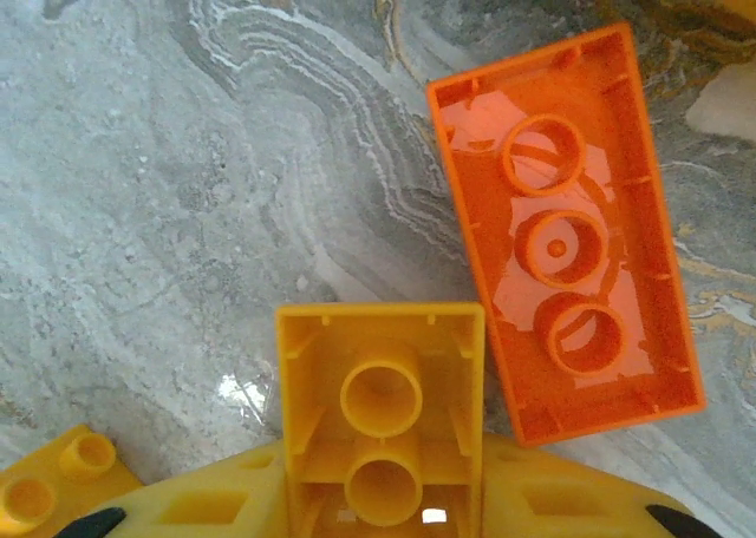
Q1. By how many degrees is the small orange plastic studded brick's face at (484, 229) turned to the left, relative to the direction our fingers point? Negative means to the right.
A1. 7

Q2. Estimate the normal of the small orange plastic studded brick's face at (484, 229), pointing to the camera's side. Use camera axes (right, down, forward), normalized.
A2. [-0.12, 0.11, -0.99]

